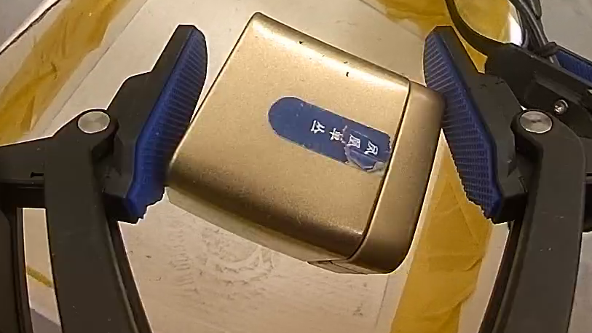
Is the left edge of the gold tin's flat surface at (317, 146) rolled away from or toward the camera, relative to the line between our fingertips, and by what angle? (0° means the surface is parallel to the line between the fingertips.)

toward by 11°

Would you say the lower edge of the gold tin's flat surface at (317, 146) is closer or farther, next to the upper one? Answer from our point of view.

closer

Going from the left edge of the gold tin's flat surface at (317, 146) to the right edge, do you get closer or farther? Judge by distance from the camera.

farther

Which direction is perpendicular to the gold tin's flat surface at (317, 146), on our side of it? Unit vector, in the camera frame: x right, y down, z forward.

(0.17, -0.22, -0.96)

